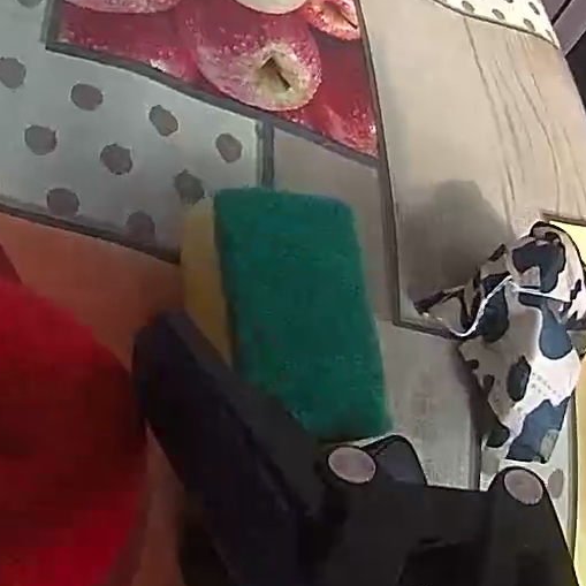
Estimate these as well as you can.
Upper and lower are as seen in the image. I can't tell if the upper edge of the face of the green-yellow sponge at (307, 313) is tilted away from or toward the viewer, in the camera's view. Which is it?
Away
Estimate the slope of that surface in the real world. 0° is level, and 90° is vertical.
1°
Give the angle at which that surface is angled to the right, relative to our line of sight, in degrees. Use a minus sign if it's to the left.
37
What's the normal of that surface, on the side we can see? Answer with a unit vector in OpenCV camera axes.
(0.55, -0.37, -0.75)
